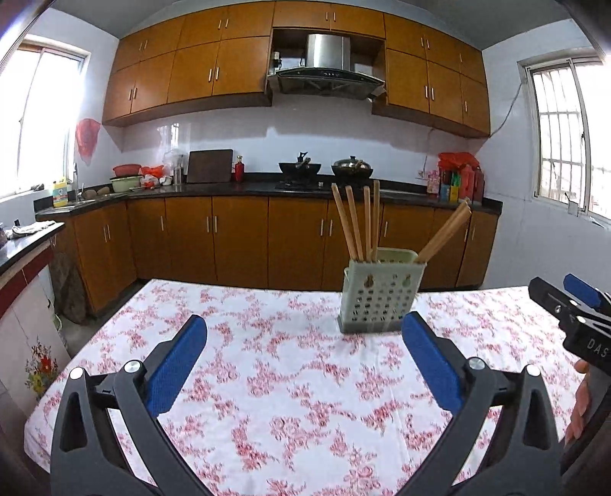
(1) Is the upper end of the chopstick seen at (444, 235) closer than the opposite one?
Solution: yes
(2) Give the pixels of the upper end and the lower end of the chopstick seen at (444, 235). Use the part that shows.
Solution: (470, 204) and (416, 264)
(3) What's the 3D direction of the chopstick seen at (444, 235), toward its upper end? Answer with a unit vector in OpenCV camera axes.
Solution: (0.46, -0.69, -0.56)
